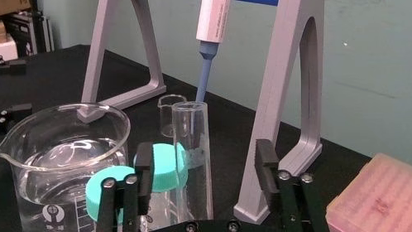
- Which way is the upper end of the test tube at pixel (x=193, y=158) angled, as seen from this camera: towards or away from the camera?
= Towards
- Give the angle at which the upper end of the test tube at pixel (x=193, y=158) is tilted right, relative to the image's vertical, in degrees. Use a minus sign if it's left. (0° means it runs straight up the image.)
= -4
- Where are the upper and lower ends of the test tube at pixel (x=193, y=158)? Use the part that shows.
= (x=189, y=102) and (x=197, y=221)
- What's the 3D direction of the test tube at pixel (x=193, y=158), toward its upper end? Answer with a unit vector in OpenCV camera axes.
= (-0.06, -0.97, -0.22)
